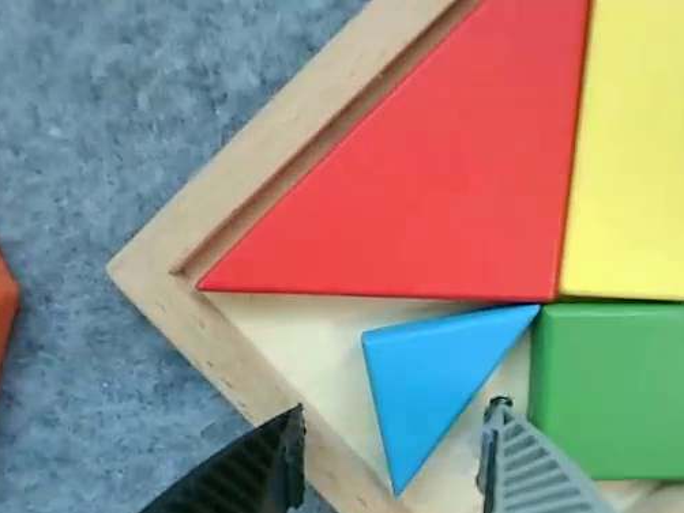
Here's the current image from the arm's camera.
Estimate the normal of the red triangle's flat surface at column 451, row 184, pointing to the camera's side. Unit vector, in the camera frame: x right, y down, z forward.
x=-0.06, y=0.08, z=-0.99
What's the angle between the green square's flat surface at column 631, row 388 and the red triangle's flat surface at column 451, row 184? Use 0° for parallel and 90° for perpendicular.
4°
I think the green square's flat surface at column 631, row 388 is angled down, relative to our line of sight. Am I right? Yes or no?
yes
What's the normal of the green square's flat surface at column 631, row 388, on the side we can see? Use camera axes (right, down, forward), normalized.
x=-0.05, y=0.15, z=-0.99
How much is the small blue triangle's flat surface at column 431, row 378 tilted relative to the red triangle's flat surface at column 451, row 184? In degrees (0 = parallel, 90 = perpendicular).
1°
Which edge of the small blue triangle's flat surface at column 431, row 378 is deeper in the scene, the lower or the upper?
lower
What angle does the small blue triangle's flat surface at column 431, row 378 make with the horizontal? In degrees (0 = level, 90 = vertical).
0°
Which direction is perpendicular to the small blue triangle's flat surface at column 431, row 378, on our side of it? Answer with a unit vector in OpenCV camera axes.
x=-0.04, y=0.10, z=-0.99
